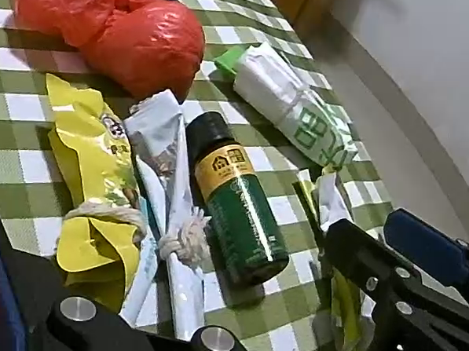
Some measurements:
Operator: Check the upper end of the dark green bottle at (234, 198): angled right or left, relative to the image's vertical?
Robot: Left.
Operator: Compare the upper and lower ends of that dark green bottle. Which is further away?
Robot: The upper end.
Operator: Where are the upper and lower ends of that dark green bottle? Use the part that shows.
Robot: (200, 115) and (262, 282)
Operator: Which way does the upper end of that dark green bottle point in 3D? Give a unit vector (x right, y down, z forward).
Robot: x=-0.39, y=-0.84, z=0.39
